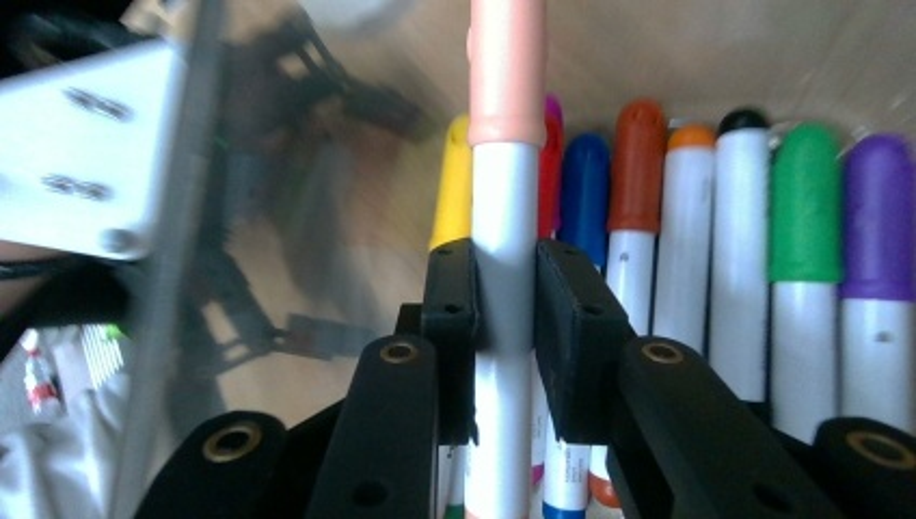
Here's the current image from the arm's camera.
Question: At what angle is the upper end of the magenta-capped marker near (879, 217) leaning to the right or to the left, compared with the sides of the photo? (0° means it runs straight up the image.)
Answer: 4 degrees left

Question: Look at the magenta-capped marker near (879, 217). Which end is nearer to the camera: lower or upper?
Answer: Lower

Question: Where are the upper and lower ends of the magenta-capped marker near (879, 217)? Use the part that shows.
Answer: (873, 135) and (885, 299)

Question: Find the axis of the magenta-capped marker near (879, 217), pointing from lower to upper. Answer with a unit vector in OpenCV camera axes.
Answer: (0.11, -0.97, 0.20)

